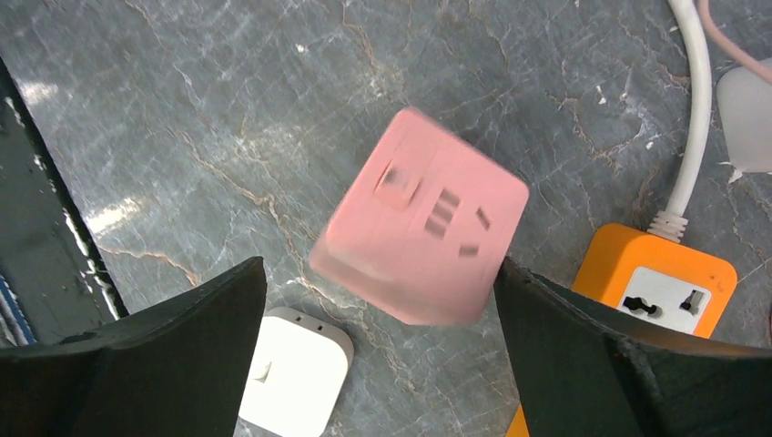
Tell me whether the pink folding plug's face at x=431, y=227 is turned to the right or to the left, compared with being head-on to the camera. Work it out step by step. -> Normal (right, down, forward): (0.21, -0.16, -0.97)
Result: right
